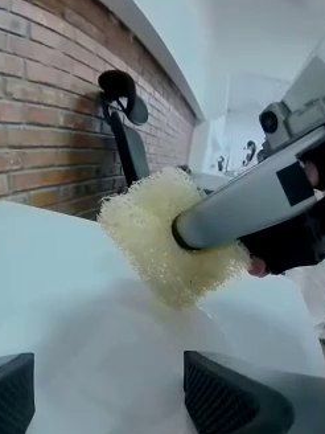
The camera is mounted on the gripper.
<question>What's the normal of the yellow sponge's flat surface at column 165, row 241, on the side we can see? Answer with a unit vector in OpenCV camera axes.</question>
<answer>[0.27, -0.18, -0.95]</answer>
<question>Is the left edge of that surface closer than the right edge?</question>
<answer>Yes.</answer>
